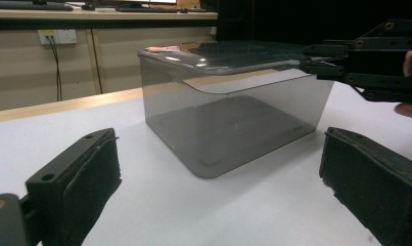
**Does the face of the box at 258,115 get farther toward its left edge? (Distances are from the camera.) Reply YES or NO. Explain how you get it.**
Normal (right, down, forward): x=0.57, y=0.45, z=-0.69
Result: NO

